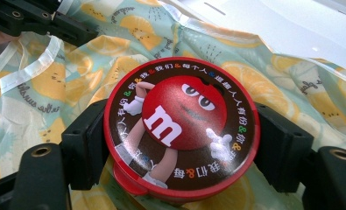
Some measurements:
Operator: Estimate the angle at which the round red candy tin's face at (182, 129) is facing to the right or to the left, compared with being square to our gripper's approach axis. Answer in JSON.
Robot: {"direction": "left", "degrees": 1}
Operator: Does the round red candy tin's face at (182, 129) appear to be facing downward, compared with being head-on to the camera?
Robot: No
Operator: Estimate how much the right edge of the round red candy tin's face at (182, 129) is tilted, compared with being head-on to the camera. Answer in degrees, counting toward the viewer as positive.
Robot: -6
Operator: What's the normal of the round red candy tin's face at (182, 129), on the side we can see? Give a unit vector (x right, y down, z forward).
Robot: x=0.06, y=-0.47, z=-0.88
